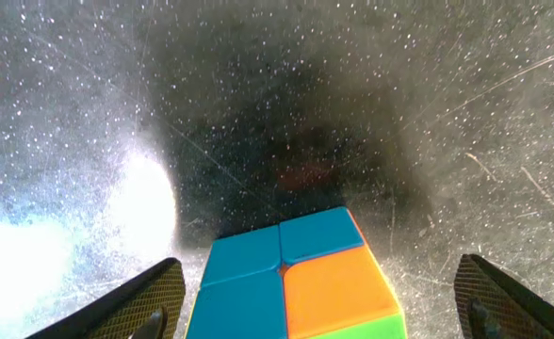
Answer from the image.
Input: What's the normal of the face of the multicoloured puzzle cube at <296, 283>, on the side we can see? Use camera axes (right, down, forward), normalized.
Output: [-0.28, -0.90, -0.34]
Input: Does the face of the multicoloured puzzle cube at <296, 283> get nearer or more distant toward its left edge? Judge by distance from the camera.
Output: More distant.
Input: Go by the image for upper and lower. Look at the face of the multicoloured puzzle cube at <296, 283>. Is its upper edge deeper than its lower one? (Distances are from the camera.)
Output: Yes.
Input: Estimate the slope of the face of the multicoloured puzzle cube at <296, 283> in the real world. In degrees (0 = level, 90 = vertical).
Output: 89°.
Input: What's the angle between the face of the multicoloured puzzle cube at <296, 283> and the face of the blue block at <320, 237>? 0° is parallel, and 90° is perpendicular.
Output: 1°.
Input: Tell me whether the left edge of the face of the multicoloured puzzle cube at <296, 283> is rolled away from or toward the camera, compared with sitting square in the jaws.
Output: Away from the camera.
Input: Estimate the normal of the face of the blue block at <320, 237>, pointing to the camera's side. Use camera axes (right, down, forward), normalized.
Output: [-0.27, -0.91, -0.32]
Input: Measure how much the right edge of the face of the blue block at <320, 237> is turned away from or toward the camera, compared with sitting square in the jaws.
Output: Toward the camera by 15°.
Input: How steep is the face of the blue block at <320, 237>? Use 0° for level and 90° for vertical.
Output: 90°.
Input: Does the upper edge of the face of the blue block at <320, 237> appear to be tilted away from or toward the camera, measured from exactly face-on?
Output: Away from the camera.
